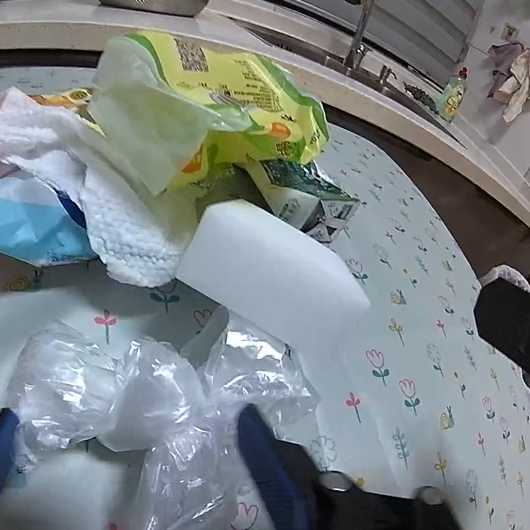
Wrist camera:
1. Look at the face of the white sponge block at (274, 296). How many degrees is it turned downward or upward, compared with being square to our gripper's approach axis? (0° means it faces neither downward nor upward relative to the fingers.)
9° down.
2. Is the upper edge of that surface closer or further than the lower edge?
Closer.
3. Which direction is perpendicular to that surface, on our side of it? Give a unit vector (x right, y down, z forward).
x=-0.08, y=0.24, z=-0.97
